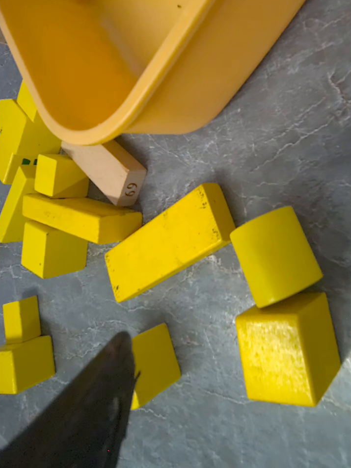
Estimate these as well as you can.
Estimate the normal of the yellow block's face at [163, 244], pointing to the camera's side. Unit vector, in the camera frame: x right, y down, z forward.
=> (-0.69, 0.14, -0.71)
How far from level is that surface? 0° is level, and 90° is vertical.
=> 2 degrees
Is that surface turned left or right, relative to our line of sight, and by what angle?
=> 46 degrees left
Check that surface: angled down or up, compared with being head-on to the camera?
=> Down
